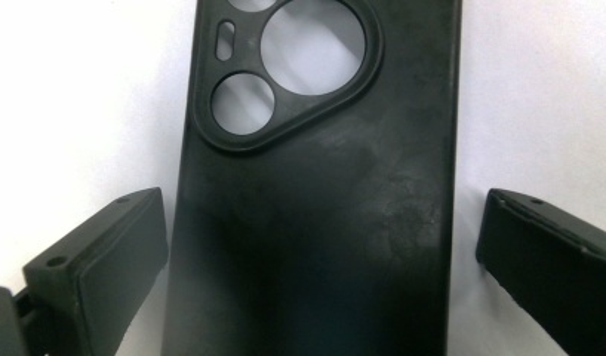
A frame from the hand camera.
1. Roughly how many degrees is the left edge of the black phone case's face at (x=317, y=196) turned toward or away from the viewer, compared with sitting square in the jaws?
Away by 6°
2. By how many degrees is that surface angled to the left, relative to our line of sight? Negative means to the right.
1
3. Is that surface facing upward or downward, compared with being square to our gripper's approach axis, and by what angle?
Up by 20°
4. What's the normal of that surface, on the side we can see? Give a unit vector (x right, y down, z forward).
(-0.05, -0.03, -1.00)
